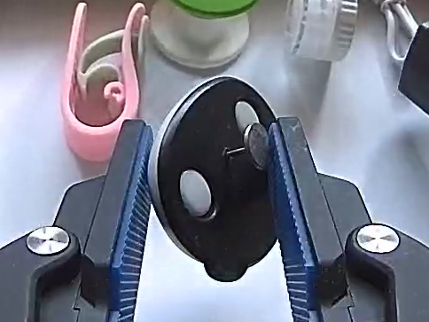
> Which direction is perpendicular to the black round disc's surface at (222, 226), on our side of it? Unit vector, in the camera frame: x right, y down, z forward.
[0.54, -0.07, -0.84]
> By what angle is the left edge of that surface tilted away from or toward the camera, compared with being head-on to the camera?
33° toward
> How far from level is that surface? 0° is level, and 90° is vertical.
29°
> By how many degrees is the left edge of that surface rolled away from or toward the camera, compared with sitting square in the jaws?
31° toward
